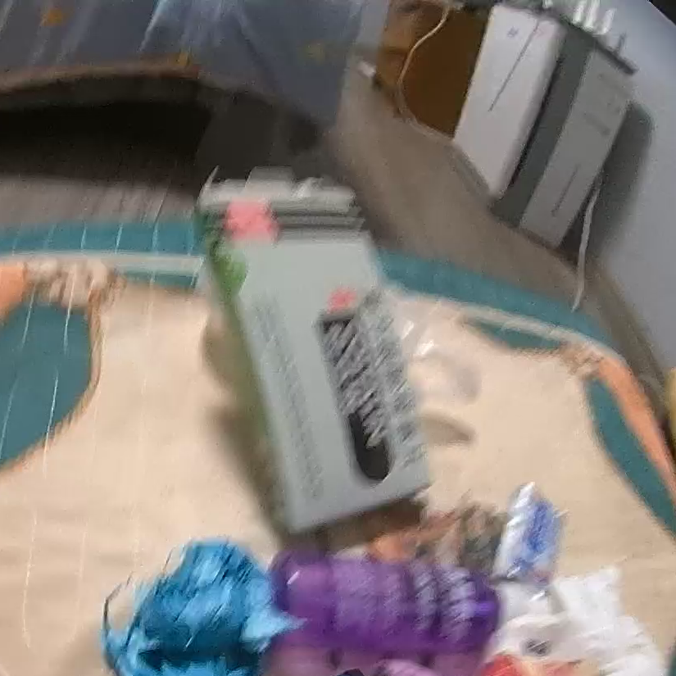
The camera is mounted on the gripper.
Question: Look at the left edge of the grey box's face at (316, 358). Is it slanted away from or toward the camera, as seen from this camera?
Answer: toward

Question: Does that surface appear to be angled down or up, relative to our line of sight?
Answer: up

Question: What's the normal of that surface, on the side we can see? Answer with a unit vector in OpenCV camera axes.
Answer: x=0.56, y=-0.22, z=-0.80

